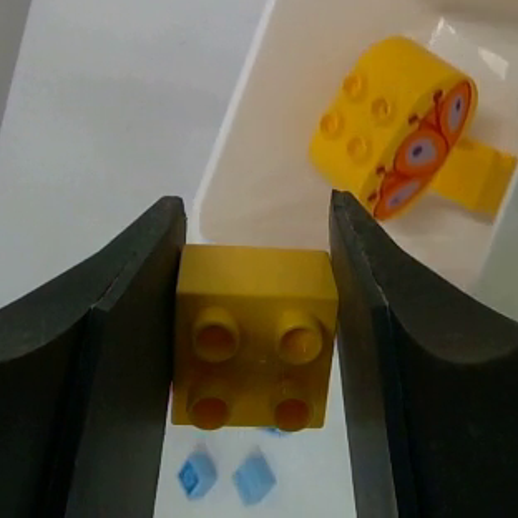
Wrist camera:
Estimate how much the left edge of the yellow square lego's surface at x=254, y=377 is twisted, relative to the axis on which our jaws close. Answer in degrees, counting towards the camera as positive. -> 1
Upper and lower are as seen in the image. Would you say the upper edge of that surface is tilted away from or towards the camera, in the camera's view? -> Towards
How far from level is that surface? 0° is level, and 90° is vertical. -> 52°
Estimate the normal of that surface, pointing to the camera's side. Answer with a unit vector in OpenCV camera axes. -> [-0.01, 0.47, -0.88]
